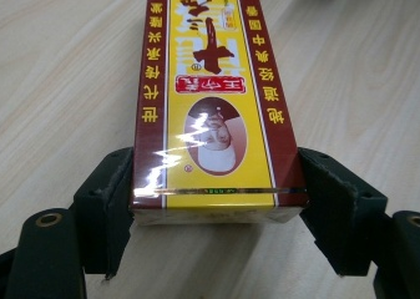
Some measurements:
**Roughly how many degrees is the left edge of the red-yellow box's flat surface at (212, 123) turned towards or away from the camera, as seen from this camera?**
9 degrees towards.

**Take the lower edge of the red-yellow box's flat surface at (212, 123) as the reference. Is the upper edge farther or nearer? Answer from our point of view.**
Farther.

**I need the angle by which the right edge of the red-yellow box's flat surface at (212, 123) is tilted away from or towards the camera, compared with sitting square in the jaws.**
4 degrees away.

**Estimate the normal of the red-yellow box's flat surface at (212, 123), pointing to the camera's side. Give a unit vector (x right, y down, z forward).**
x=0.12, y=-0.45, z=-0.88

